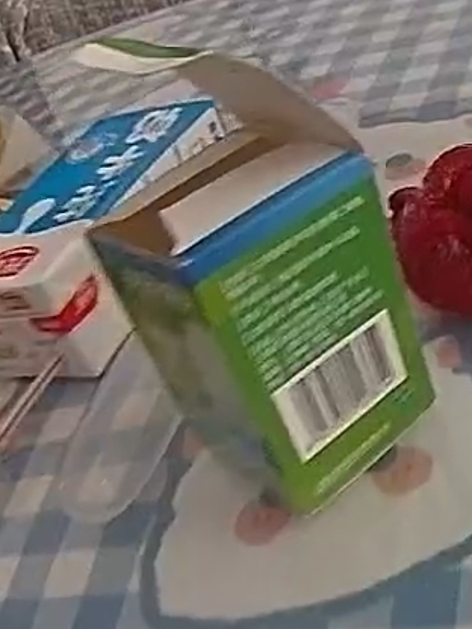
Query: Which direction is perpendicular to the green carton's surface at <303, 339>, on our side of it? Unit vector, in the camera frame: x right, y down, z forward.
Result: (0.48, 0.30, -0.83)
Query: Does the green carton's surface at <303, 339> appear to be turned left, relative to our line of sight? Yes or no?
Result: No
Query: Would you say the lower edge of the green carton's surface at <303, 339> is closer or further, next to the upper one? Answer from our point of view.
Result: Further
